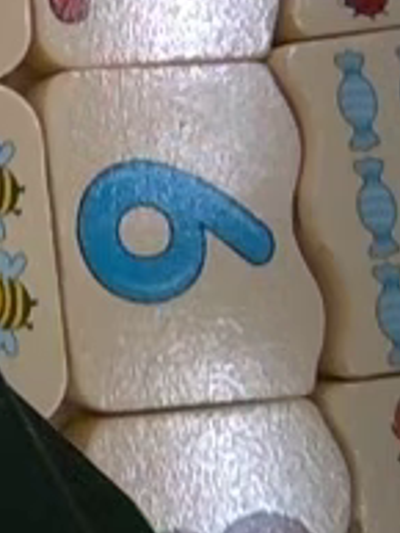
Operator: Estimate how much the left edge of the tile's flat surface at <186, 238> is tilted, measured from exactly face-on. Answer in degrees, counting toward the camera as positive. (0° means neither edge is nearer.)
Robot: 34
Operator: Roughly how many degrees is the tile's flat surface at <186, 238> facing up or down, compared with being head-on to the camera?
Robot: Up by 4 degrees.
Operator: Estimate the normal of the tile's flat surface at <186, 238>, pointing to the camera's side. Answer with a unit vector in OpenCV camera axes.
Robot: (0.57, -0.04, -0.82)
